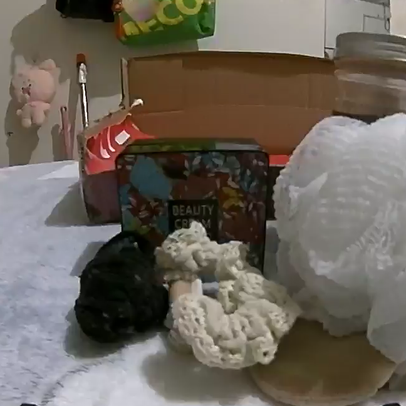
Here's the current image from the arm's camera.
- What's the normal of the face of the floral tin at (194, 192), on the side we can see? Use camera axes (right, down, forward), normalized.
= x=-0.01, y=0.29, z=-0.96
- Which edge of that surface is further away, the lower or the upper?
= Lower
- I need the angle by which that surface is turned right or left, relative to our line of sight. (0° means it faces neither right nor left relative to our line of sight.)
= Left by 2 deg
